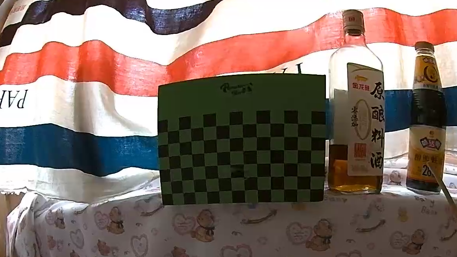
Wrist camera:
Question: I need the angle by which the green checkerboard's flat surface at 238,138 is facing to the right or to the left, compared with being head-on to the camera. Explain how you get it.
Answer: Normal (right, down, forward): [-0.18, -0.05, -0.98]
Result: left by 8 degrees

